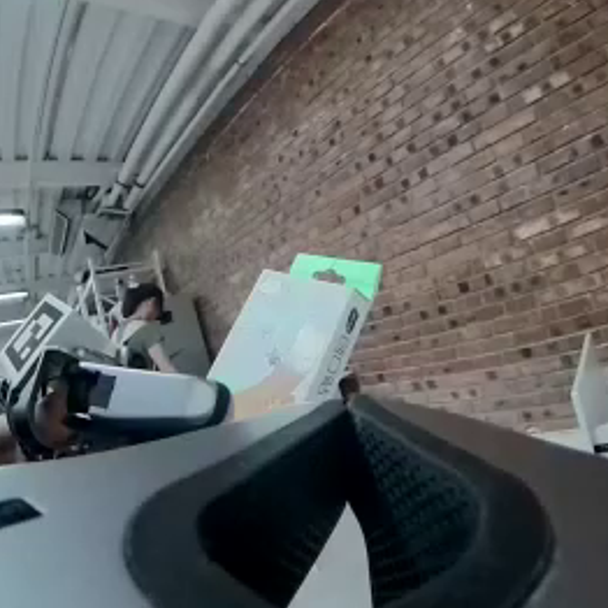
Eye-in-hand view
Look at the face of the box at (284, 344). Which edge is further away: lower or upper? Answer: Upper.
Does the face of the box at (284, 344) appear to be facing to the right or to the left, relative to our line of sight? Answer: Left.
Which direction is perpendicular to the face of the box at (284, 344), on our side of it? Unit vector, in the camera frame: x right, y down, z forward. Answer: (-0.51, -0.39, -0.77)
